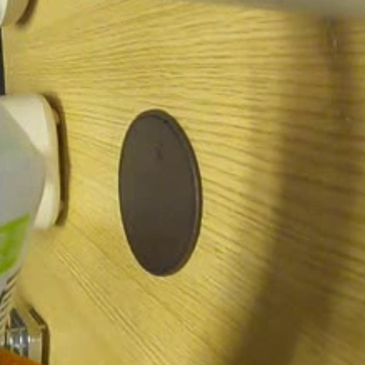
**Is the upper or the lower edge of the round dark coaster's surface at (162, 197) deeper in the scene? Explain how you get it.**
Normal (right, down, forward): x=-0.85, y=0.07, z=-0.53
Result: lower

